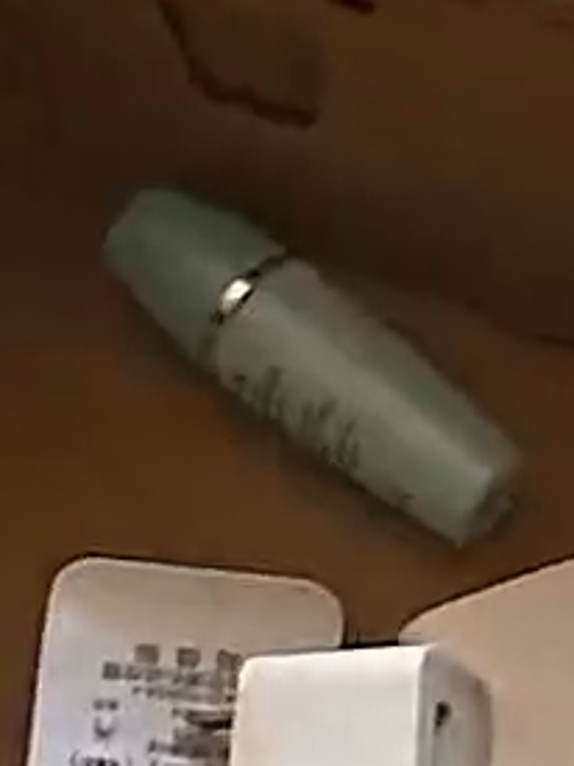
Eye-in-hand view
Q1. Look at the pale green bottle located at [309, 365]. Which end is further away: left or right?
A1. the left end

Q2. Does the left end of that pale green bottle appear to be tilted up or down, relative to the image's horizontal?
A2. up

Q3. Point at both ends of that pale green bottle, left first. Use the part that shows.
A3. [118, 209] and [502, 521]

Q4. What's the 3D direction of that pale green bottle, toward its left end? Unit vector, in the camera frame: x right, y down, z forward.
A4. (-0.71, -0.58, 0.39)

